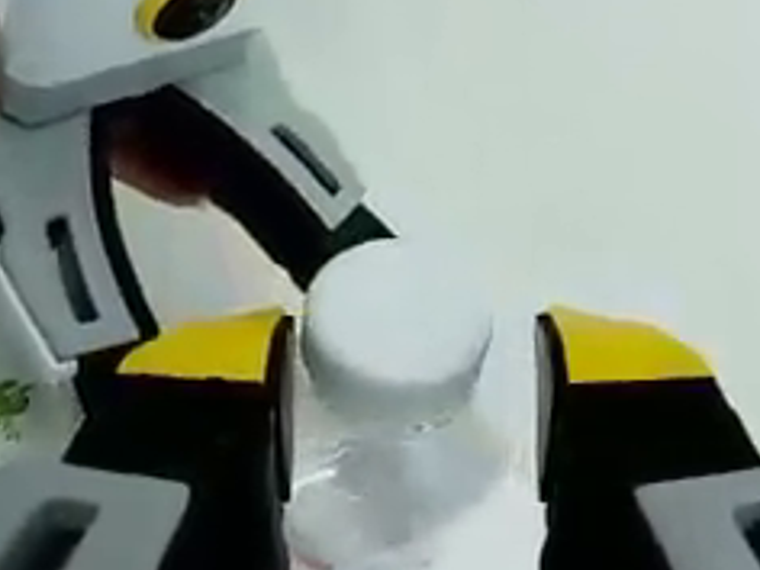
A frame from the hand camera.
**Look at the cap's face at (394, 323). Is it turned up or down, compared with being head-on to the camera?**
up

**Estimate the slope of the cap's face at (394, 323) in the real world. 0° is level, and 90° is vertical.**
5°

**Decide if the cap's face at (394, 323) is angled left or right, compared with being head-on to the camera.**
right

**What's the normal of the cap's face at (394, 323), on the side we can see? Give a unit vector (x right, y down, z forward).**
x=0.13, y=-0.52, z=-0.84

